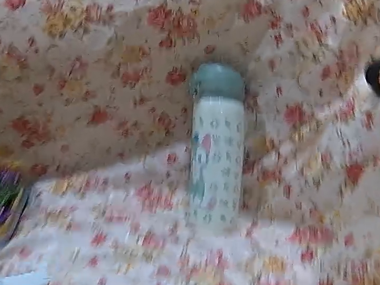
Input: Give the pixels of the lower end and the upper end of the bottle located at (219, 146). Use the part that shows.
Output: (212, 228) and (219, 63)
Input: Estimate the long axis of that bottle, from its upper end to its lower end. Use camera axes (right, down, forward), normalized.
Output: (-0.06, 1.00, -0.04)
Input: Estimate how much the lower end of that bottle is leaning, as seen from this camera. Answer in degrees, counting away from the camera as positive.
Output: -2
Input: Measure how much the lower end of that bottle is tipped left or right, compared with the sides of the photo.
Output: 2° left
